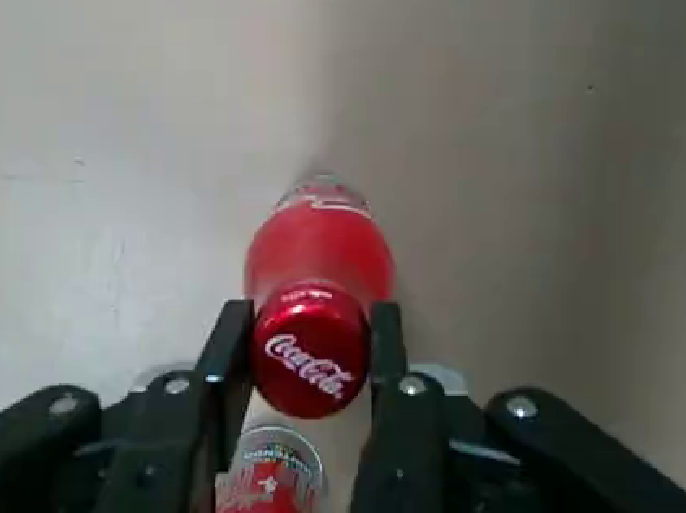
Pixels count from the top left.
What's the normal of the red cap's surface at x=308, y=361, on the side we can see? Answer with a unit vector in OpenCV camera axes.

(0.02, 0.28, -0.96)

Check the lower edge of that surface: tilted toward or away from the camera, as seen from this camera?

away

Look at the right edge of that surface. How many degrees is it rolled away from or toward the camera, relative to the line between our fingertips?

2 degrees away

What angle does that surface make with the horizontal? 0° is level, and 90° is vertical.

4 degrees

